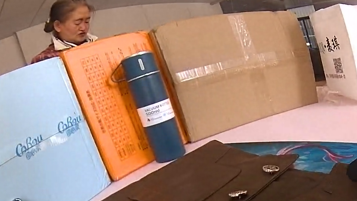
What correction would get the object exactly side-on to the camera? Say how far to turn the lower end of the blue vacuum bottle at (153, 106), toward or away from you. Turn it 4° toward me
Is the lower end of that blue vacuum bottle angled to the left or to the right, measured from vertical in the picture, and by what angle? 20° to the right
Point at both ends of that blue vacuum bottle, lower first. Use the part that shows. (172, 160) and (134, 53)
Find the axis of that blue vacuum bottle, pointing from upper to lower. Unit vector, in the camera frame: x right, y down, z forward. x=0.31, y=0.95, z=0.07
